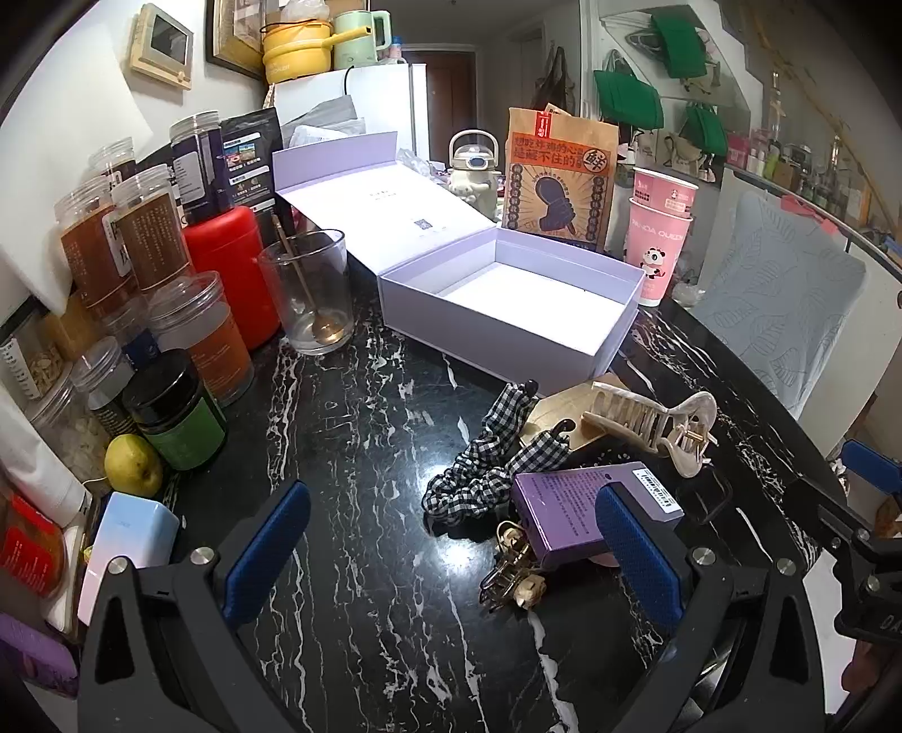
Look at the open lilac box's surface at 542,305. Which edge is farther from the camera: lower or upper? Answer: the upper edge
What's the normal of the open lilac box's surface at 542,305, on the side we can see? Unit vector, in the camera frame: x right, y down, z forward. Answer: (-0.02, -0.77, -0.63)
